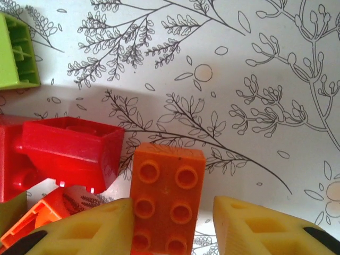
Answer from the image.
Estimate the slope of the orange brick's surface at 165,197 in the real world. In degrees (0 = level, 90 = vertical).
2 deg
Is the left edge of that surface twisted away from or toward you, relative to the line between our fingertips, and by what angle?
1 deg away
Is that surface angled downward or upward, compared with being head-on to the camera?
down
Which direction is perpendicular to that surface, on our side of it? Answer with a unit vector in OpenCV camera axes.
[-0.02, 0.12, -0.99]
